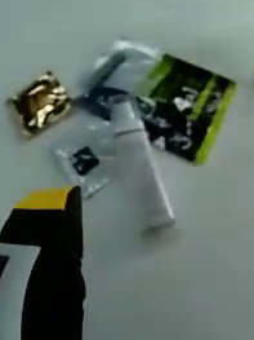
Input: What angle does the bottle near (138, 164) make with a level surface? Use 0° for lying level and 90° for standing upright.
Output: 1 degree
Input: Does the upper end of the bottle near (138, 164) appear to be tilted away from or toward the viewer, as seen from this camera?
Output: Away from the viewer
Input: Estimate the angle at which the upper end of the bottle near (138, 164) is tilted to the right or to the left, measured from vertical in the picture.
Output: To the left by 18 degrees
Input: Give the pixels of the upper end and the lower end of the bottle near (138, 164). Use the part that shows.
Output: (119, 99) and (161, 227)
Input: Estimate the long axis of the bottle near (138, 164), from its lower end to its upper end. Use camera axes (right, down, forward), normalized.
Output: x=-0.25, y=-0.88, z=0.40
